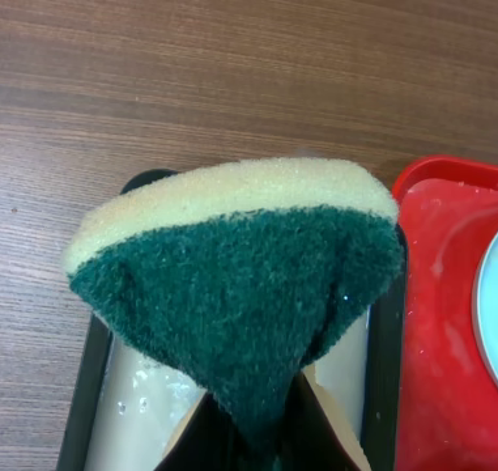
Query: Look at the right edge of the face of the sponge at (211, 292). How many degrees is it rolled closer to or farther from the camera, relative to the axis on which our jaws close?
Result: farther from the camera by 4°
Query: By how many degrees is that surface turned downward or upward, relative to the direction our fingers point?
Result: downward by 2°
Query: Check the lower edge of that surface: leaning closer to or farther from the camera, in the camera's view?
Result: farther from the camera
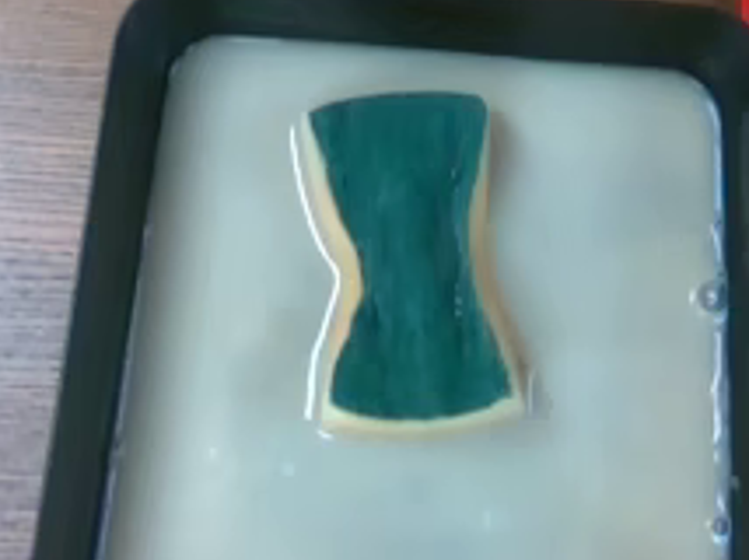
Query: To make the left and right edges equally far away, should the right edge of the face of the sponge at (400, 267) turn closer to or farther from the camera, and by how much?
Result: turn it farther from the camera by 2°
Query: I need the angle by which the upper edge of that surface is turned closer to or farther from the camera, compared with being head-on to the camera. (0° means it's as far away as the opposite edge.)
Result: farther from the camera by 5°
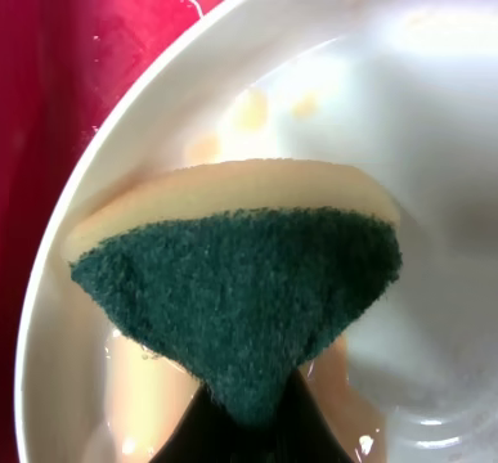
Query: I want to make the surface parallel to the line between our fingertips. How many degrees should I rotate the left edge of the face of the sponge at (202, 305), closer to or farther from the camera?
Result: turn it closer to the camera by 7°
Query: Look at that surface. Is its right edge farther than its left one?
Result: no
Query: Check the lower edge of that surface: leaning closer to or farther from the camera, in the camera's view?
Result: farther from the camera
